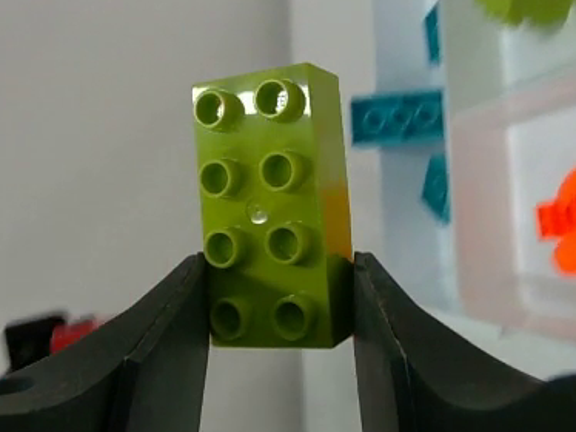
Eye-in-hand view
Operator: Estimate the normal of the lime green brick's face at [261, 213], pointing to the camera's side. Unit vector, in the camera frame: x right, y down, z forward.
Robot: (-0.33, 0.00, -0.95)
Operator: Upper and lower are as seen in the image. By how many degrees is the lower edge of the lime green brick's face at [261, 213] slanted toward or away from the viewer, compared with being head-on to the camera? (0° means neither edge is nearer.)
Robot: 0°
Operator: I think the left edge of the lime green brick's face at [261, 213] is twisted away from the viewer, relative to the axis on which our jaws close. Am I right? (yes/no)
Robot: yes
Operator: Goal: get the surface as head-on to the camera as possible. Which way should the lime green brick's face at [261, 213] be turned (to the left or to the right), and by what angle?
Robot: turn it 22° right
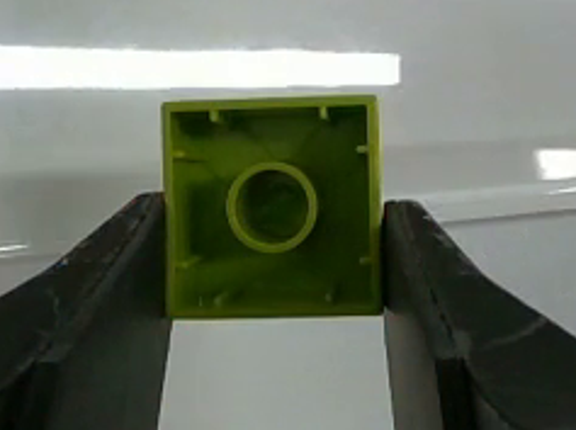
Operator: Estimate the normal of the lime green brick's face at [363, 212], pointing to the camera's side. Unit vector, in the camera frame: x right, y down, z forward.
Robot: (-0.09, 0.03, -1.00)
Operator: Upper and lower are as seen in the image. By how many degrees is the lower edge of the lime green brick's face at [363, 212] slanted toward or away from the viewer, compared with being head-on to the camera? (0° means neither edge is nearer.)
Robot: 2° away
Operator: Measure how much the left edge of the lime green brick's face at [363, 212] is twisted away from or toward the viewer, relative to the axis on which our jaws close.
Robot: 2° away
